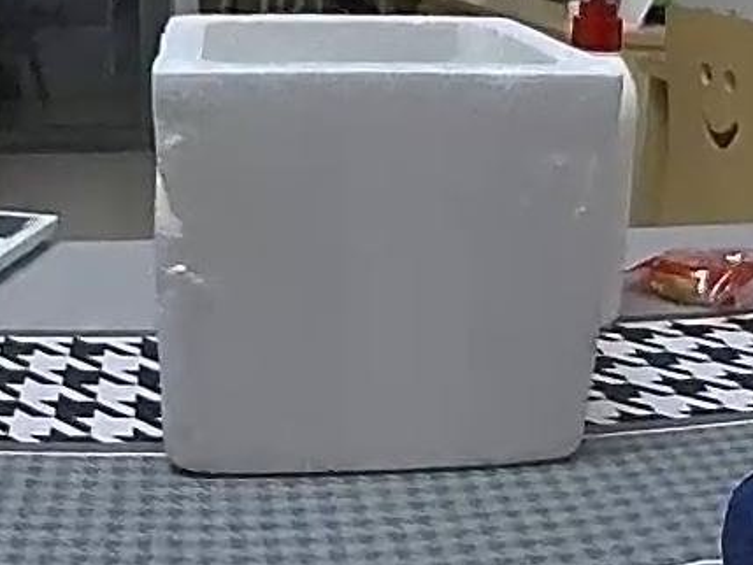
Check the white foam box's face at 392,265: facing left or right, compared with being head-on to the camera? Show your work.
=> Normal (right, down, forward): x=0.15, y=0.35, z=-0.93
Result: right
